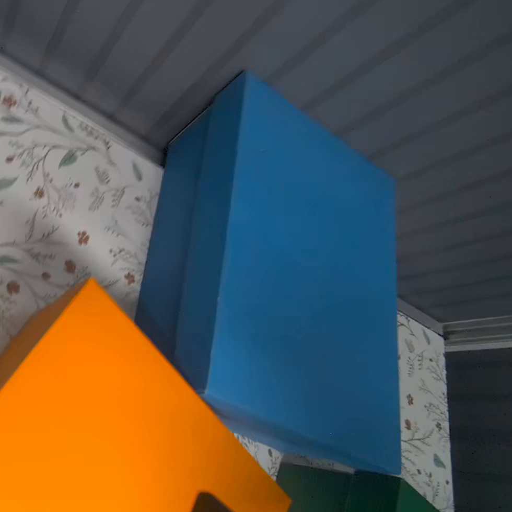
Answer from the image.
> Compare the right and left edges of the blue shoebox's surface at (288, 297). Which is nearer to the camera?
Left.
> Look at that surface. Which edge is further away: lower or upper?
Upper.
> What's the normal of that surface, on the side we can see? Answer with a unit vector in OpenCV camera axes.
x=0.78, y=-0.29, z=-0.55
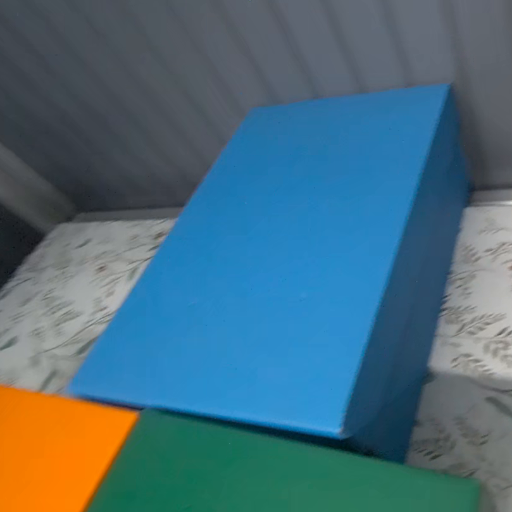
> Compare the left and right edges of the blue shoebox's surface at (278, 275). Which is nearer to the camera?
Right.
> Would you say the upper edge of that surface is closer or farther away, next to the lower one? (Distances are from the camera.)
Farther away.
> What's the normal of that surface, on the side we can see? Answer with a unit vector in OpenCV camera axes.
x=-0.54, y=-0.62, z=-0.57
